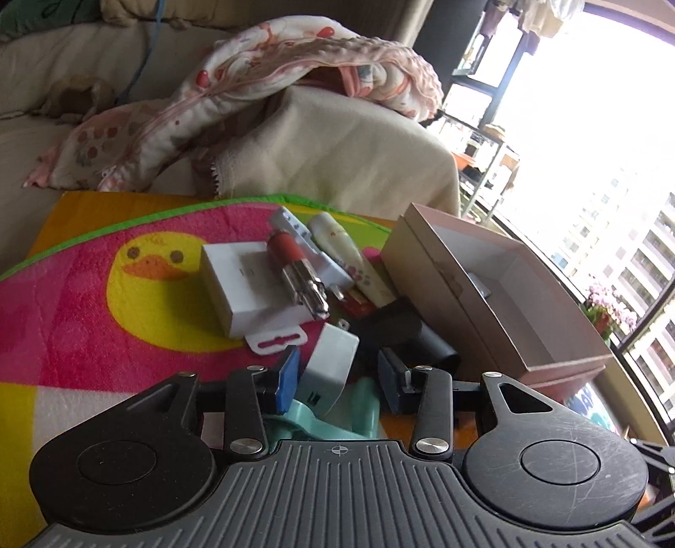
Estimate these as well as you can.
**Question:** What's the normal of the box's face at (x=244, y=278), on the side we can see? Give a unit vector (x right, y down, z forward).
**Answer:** x=0.35, y=-0.76, z=-0.54

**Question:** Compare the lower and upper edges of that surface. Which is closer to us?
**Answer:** the lower edge

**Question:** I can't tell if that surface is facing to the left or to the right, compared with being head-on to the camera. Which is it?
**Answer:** to the right

